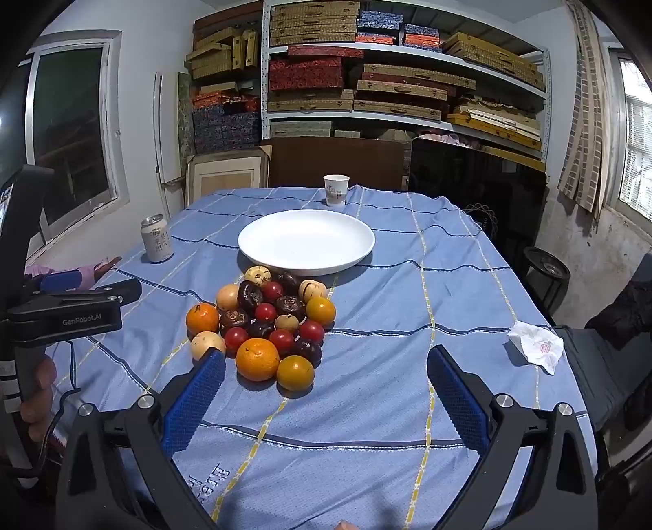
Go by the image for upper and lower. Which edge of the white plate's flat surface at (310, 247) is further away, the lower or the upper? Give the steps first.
Normal (right, down, forward): (0.02, -0.83, -0.55)
Result: Upper
